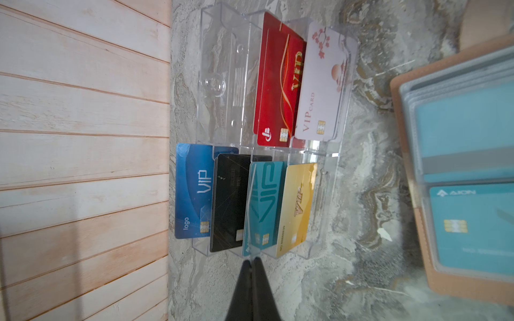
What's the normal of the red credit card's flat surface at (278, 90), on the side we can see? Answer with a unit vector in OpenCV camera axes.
(0.45, 0.20, -0.87)

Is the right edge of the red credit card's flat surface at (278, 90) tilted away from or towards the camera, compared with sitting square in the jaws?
Away.

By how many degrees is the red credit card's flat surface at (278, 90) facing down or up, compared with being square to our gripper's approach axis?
Up by 13°.

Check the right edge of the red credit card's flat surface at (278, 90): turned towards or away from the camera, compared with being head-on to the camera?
Away.

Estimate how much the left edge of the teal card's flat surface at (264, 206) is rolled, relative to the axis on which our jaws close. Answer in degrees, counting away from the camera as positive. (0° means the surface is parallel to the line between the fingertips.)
-34

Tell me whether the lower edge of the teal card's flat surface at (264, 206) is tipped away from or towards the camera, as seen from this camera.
Away.

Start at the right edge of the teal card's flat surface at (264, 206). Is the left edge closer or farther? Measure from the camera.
Closer.

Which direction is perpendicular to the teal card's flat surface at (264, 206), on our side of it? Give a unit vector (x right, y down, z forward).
(0.59, 0.18, -0.79)

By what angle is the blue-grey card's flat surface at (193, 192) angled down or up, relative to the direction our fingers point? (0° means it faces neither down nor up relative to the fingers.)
Up by 14°.

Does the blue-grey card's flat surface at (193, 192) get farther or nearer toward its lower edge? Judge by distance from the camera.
Farther.

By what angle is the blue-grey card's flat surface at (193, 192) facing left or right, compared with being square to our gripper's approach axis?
Right by 15°.

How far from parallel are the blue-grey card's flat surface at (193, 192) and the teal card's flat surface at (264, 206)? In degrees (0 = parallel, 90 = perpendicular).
19°.

